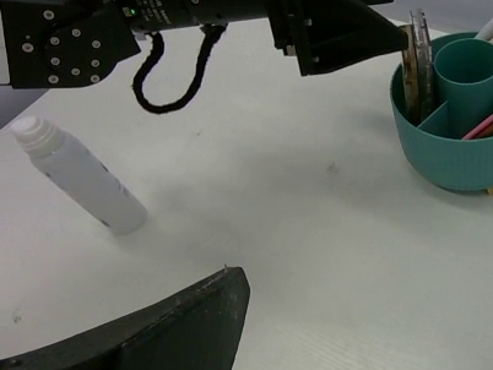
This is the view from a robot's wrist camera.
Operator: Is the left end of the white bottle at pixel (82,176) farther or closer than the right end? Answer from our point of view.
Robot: Closer
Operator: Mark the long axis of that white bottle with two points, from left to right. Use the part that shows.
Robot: (19,117) and (138,229)
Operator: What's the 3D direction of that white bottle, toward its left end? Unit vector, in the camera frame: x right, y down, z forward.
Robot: (-0.38, -0.61, -0.69)
